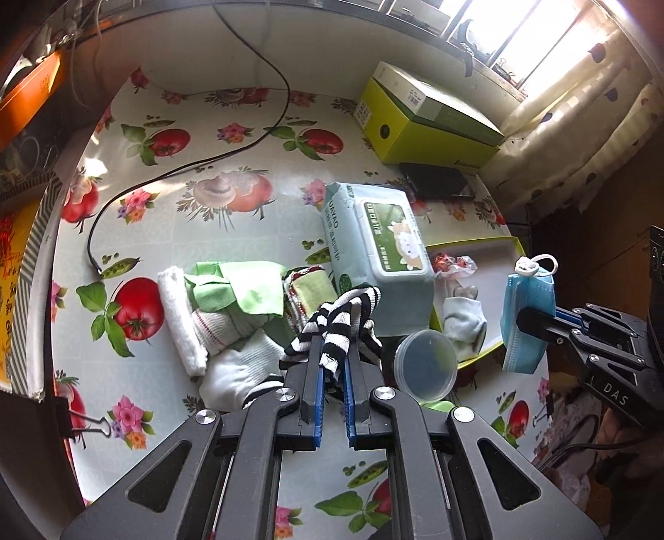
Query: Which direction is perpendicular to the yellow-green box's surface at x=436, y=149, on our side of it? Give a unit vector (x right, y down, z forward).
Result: x=0.28, y=0.91, z=-0.31
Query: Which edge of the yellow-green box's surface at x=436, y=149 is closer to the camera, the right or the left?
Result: The left edge.
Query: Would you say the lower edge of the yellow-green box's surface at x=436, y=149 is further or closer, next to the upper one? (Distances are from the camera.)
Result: Further.
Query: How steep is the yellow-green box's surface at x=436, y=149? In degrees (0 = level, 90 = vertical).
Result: 90 degrees.
